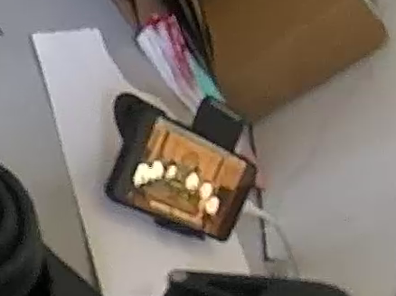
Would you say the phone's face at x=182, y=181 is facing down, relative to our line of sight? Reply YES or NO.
YES
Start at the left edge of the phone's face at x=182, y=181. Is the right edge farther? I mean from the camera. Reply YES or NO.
YES
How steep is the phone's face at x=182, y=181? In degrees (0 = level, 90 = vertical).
51°.
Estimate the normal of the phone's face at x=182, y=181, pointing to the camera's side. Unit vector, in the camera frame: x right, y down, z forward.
(0.63, 0.34, -0.69)
